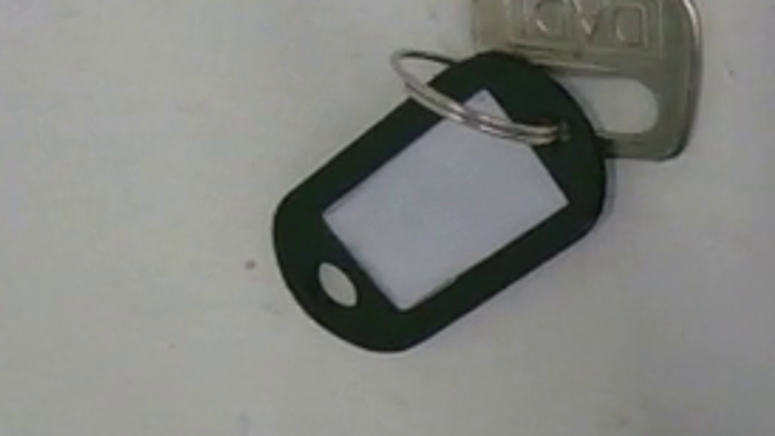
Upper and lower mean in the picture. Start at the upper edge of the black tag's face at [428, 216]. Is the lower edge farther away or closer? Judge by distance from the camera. farther away
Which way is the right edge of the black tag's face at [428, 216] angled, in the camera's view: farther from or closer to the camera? closer
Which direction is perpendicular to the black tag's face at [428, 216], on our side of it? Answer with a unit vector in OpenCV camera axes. (-0.53, 0.36, -0.77)
